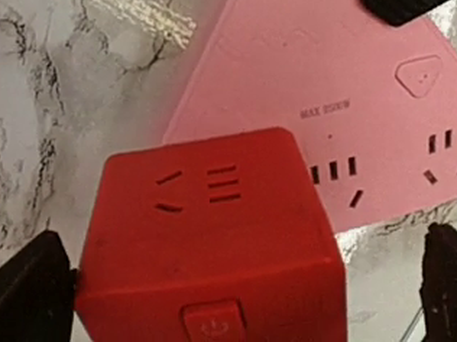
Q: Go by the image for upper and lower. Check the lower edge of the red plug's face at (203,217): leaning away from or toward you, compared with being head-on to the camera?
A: Toward me.
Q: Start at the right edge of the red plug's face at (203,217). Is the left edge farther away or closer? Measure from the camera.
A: Farther away.
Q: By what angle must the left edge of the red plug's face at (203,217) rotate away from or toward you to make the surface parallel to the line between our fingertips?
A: Turn it toward me by 7 deg.
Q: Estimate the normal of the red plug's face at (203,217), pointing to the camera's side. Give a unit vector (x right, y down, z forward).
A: x=-0.16, y=-0.80, z=-0.58
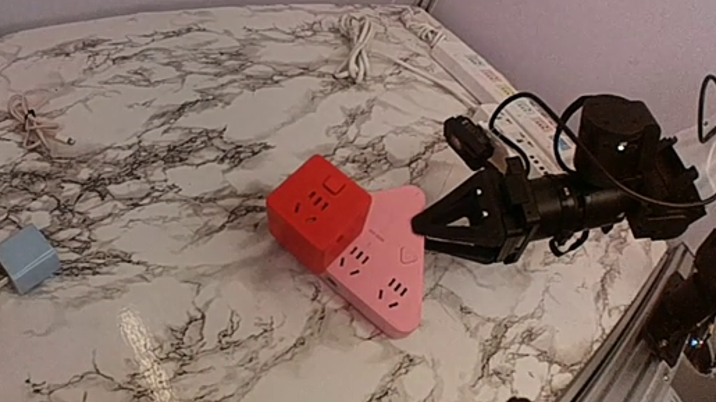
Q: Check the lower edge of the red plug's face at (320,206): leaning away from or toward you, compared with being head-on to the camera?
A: Toward me.
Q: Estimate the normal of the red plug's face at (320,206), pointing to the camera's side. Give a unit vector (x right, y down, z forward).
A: x=0.08, y=-0.43, z=-0.90
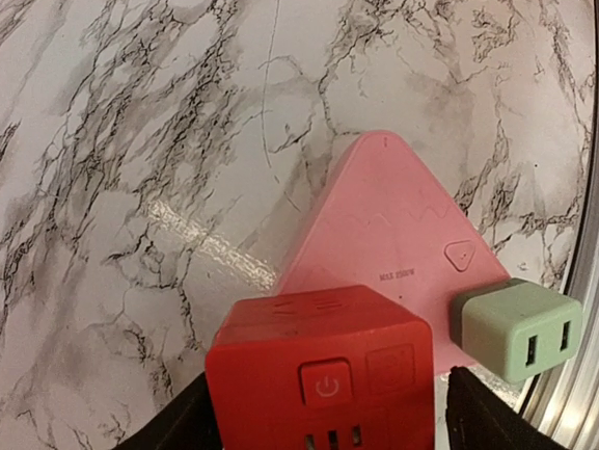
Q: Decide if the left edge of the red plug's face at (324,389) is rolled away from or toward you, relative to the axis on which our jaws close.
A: Toward me.
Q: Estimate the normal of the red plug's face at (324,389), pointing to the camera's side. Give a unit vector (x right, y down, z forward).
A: x=0.05, y=-0.05, z=-1.00
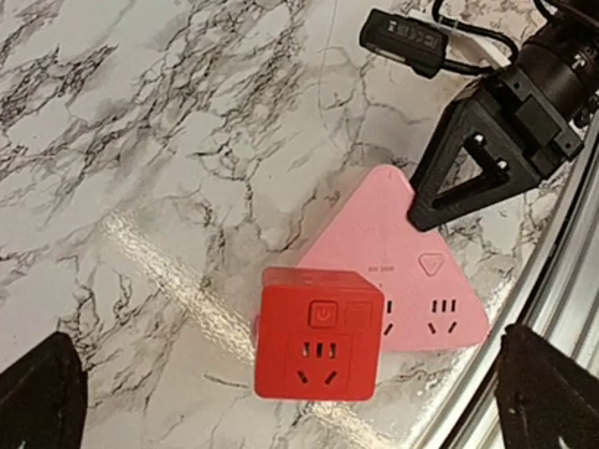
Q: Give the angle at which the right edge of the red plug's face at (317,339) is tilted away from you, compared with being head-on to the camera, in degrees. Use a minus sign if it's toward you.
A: 4
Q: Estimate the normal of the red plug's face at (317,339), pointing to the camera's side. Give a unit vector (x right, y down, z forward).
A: x=0.04, y=0.05, z=-1.00
